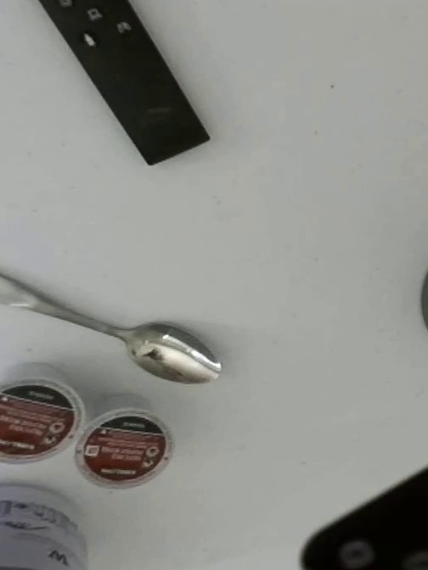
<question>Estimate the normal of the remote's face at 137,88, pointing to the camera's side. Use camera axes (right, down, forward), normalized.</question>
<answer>[0.17, 0.20, -0.96]</answer>
